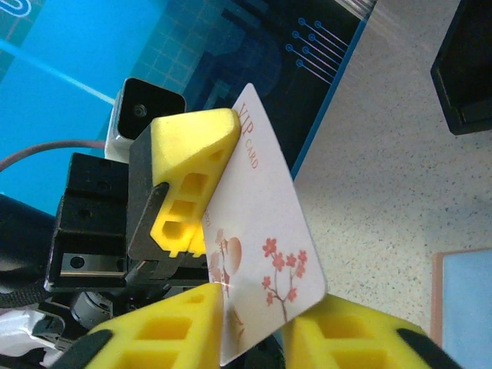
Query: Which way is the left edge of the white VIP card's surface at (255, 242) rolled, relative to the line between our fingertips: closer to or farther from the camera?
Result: Farther
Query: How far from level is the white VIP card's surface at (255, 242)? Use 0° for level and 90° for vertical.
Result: 21°
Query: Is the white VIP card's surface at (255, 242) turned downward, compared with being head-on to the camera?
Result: Nope
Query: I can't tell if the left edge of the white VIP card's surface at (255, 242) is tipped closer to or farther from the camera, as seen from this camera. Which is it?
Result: Farther
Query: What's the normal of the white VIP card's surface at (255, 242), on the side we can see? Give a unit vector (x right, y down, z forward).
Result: (-0.84, -0.19, -0.50)
